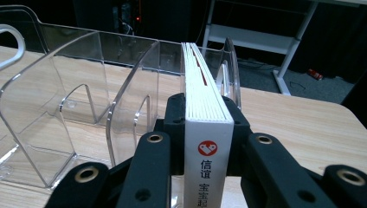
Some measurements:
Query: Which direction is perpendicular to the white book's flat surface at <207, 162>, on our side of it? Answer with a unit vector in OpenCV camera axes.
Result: [0.02, 0.38, -0.92]
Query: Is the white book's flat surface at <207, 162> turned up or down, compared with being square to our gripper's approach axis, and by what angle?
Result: Down by 4°
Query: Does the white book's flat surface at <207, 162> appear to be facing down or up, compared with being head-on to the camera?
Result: Down
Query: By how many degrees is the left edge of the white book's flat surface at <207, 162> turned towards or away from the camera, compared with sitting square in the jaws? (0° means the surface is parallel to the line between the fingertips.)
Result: Towards the camera by 1°
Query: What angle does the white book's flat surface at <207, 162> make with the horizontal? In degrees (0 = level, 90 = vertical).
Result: 73°
